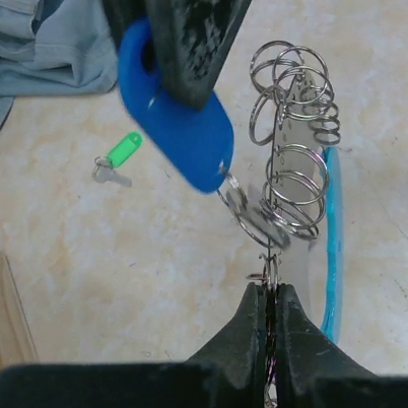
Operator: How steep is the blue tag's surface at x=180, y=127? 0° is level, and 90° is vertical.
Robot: 85°
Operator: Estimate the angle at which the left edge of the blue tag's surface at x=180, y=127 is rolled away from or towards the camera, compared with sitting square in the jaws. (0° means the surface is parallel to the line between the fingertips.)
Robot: 61° towards
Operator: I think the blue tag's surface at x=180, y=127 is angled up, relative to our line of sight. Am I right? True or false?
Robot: false
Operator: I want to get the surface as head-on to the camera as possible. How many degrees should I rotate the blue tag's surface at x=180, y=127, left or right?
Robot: turn it 50° left
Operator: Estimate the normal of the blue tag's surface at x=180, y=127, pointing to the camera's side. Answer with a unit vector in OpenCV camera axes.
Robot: [0.79, 0.27, -0.55]
